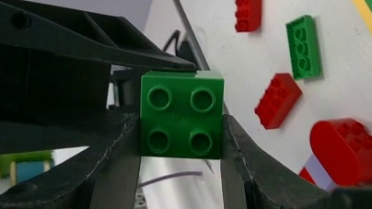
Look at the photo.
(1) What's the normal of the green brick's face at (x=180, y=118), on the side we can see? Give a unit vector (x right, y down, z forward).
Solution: x=-0.06, y=0.13, z=-0.99
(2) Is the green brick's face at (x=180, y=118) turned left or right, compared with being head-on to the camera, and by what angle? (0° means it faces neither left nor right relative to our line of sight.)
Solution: left by 5°
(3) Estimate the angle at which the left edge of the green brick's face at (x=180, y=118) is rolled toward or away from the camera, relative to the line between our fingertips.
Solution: away by 2°
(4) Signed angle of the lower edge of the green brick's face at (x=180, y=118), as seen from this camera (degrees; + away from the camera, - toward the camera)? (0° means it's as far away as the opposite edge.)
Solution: 10
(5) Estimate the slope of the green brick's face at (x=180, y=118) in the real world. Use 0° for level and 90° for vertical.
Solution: 64°
